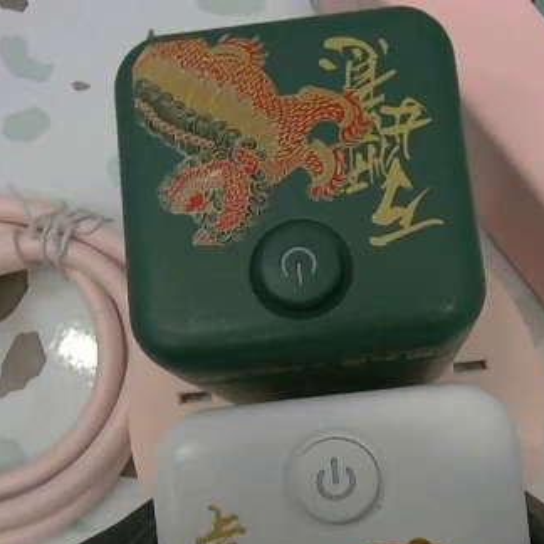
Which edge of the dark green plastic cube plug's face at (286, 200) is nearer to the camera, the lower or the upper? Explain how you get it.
Normal (right, down, forward): x=-0.16, y=-0.29, z=-0.94
Result: lower
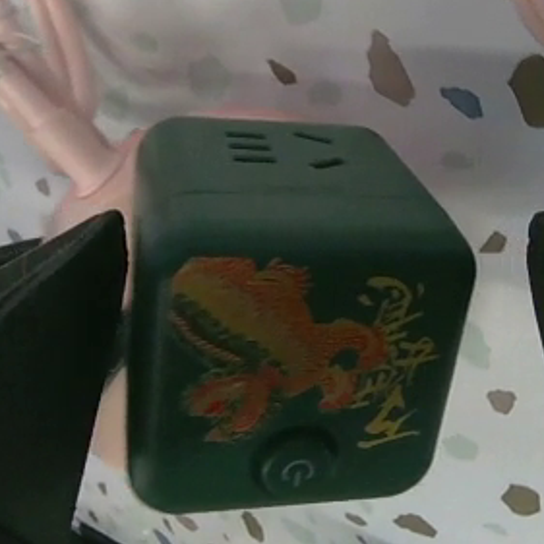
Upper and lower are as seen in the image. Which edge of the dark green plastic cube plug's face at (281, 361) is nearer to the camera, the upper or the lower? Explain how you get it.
Normal (right, down, forward): x=0.13, y=0.45, z=-0.89
Result: upper
